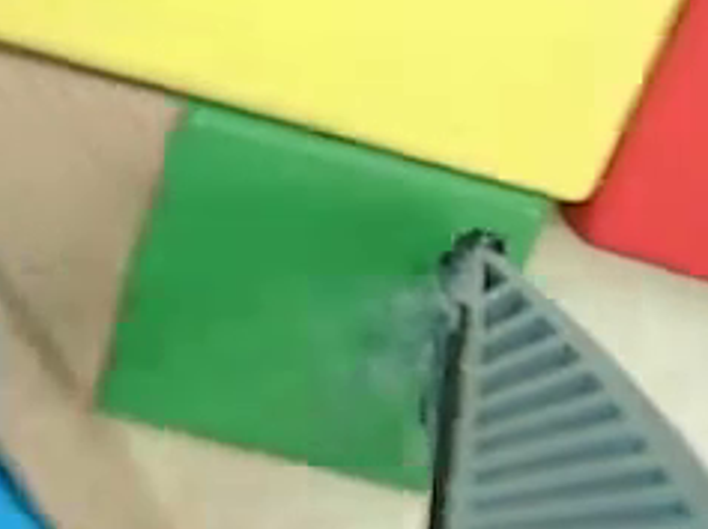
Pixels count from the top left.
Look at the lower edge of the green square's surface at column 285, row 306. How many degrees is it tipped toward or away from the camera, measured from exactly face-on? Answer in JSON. {"direction": "away", "degrees": 33}
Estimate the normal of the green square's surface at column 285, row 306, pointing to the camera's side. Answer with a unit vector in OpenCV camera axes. (0.13, 0.52, -0.84)
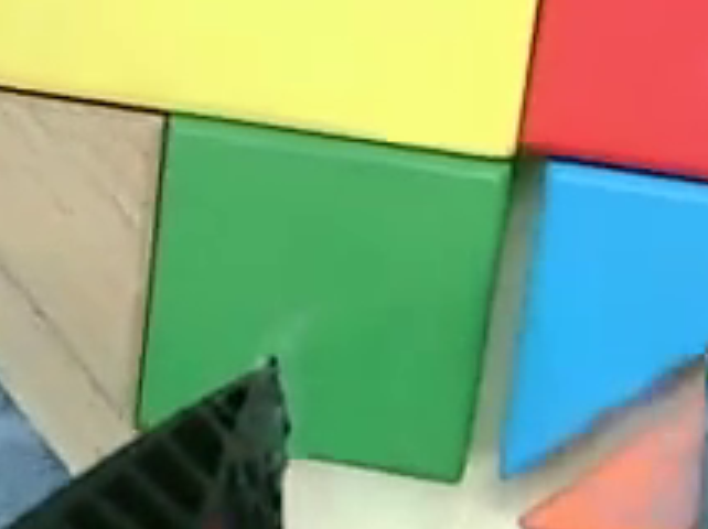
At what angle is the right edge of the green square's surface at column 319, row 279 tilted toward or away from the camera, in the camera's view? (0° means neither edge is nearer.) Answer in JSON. {"direction": "toward", "degrees": 10}
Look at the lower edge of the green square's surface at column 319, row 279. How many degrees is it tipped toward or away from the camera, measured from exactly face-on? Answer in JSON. {"direction": "away", "degrees": 16}
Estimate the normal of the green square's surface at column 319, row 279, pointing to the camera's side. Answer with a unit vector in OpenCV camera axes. (-0.15, 0.26, -0.95)
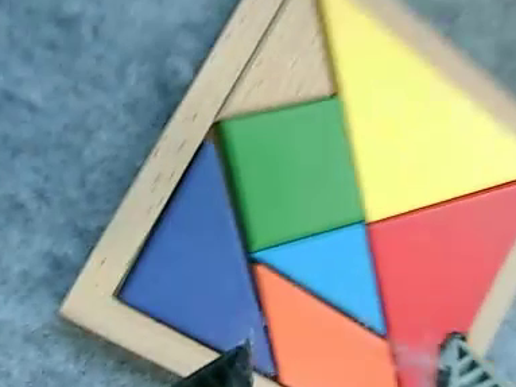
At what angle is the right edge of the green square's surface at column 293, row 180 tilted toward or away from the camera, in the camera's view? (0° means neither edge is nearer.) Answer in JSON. {"direction": "away", "degrees": 21}
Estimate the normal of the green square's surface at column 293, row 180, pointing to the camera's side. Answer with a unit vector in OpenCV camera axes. (0.30, -0.06, -0.95)
